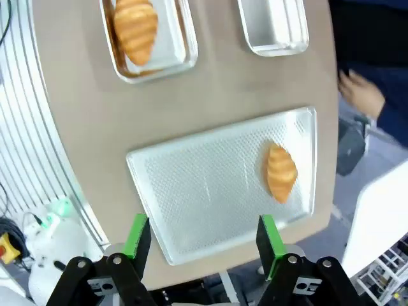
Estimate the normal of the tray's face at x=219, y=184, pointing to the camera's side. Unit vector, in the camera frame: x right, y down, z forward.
x=0.23, y=0.34, z=-0.91
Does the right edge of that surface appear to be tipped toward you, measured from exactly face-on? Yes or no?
no
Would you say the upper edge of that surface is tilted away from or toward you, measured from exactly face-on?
toward
